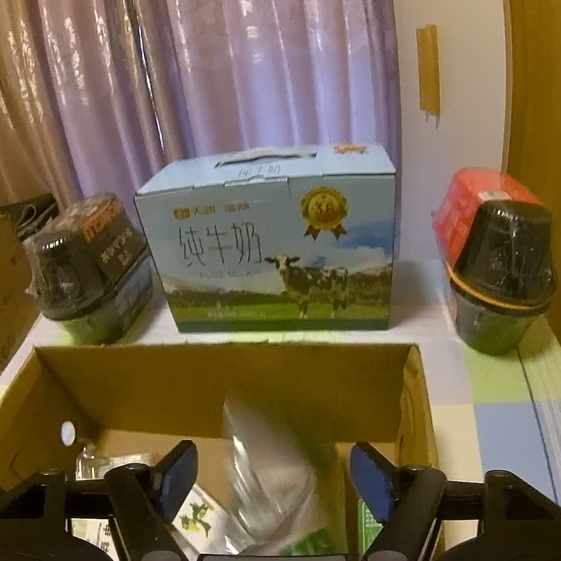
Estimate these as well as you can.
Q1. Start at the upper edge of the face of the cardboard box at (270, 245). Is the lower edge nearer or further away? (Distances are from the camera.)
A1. further away

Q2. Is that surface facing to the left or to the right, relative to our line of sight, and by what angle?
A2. 9° to the left

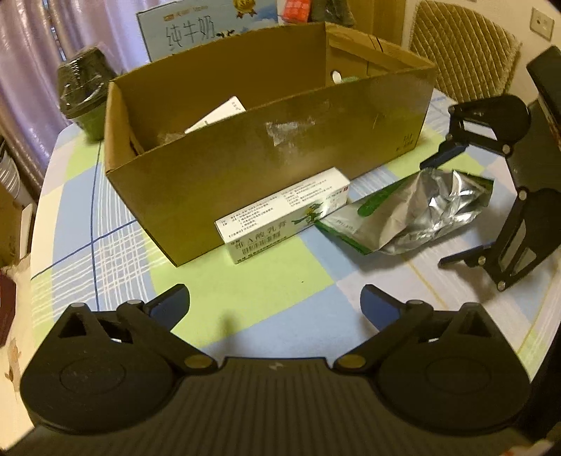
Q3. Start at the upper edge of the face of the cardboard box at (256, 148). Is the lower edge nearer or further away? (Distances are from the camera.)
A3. further away

